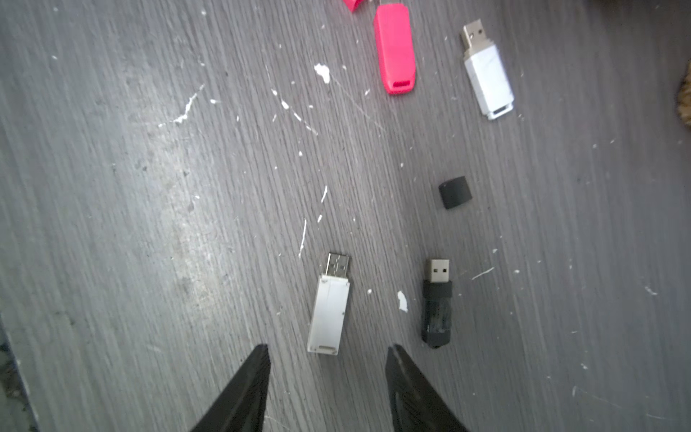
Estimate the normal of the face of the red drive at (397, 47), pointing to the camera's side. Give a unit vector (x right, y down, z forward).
[0.17, 0.04, -0.99]
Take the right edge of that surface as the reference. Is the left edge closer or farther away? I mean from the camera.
closer
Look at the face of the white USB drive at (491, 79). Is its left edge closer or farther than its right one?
closer
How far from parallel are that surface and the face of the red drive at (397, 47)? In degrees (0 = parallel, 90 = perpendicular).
3 degrees
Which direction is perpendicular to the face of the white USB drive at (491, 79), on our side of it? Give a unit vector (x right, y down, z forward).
[0.13, 0.08, -0.99]
